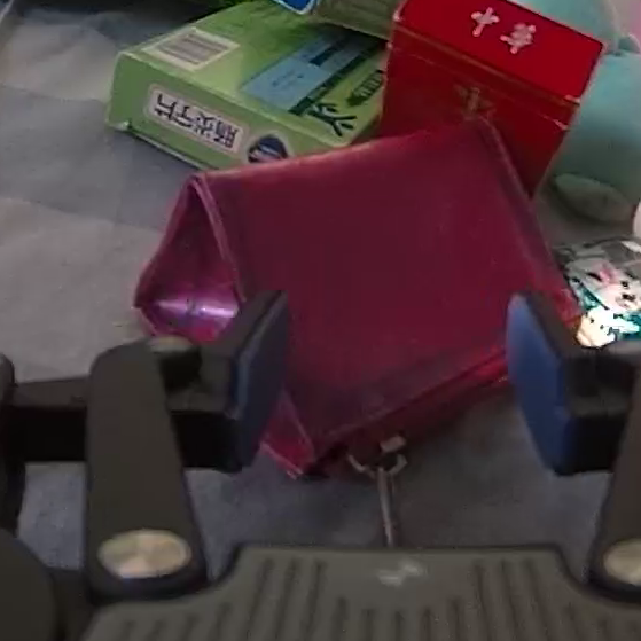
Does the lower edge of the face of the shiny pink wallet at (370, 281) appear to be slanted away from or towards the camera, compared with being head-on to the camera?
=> Towards
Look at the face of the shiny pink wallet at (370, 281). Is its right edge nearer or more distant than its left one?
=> More distant
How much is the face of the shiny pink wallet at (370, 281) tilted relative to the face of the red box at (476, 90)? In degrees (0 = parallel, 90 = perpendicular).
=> 90°
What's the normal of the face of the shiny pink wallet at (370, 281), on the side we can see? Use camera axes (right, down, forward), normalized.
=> [0.52, -0.24, -0.82]
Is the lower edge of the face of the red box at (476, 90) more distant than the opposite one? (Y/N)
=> Y
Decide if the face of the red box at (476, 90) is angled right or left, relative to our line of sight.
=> Left
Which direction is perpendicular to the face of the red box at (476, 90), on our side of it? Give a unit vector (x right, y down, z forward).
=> [-0.39, 0.78, -0.49]
